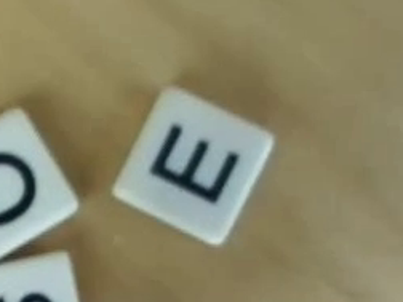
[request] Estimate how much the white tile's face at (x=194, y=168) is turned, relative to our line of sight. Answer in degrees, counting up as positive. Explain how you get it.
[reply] Normal (right, down, forward): x=0.20, y=-0.10, z=-0.97
Result: 5
